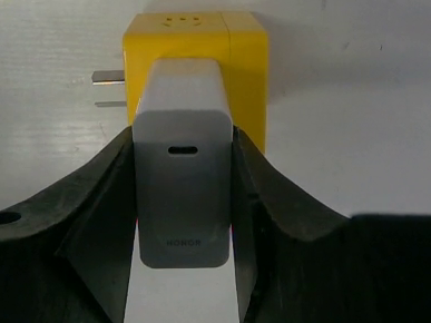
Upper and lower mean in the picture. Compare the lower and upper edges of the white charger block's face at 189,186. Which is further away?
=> The lower edge
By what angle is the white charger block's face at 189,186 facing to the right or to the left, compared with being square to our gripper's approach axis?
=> 4 deg to the right
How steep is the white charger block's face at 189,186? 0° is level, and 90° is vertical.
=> 0 deg
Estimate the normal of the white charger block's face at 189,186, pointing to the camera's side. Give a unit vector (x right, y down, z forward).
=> (0.07, 0.38, -0.92)
